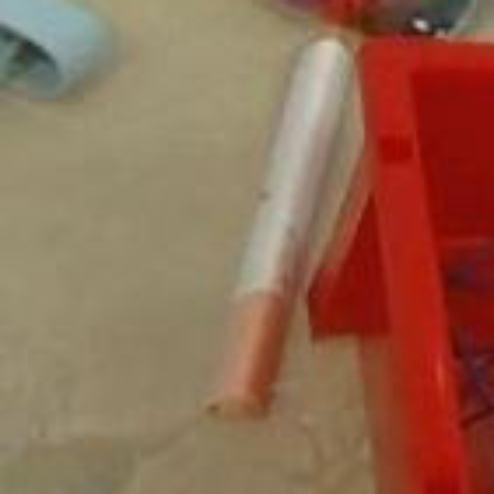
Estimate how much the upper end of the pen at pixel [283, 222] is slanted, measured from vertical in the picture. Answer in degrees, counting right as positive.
14
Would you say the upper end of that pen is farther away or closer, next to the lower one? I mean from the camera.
Farther away.
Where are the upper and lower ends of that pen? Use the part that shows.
[329, 39] and [234, 415]
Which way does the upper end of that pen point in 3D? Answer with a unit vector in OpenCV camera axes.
[0.15, -0.82, 0.56]
